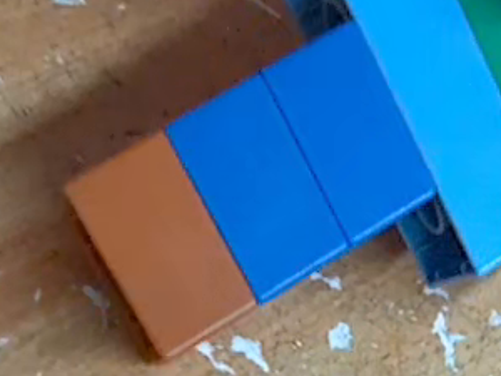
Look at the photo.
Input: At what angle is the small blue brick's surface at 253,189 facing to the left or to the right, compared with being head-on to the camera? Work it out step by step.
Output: Normal (right, down, forward): x=0.04, y=-0.21, z=-0.98
Result: 2° right
